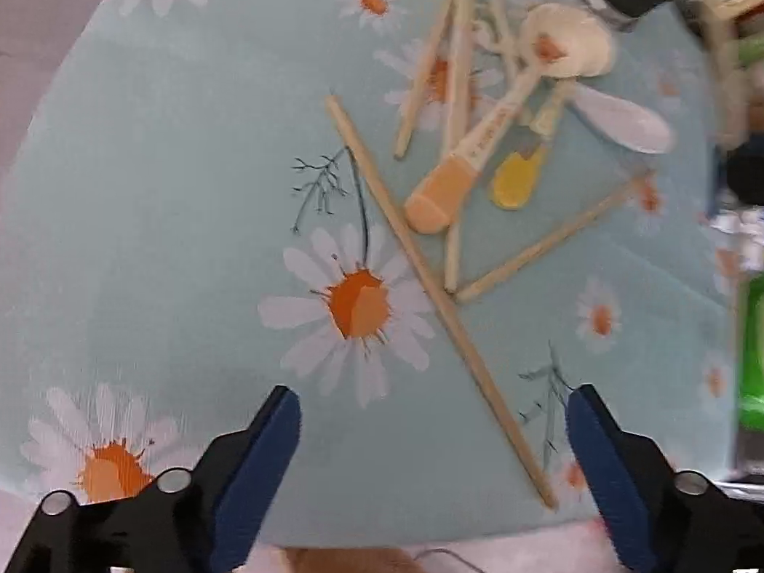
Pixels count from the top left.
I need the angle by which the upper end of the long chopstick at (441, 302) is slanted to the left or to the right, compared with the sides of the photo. left by 29 degrees
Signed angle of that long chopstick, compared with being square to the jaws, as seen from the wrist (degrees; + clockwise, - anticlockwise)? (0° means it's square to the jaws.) -29
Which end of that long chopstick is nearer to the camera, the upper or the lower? upper
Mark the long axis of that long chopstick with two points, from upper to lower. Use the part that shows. (328, 95) and (555, 508)
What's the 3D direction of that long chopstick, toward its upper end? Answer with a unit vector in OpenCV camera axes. x=-0.49, y=-0.86, z=-0.13
